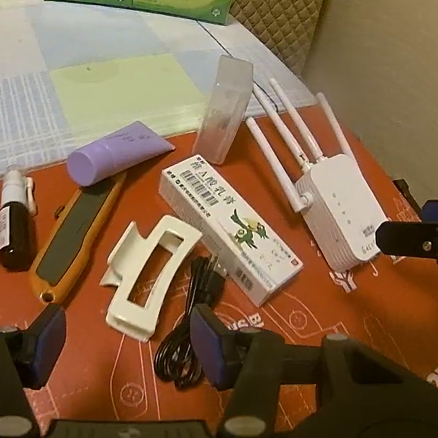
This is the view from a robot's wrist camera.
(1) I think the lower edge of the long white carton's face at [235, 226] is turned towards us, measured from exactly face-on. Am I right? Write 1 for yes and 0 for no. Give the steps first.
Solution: Normal (right, down, forward): (0.23, -0.58, -0.79)
Result: 1
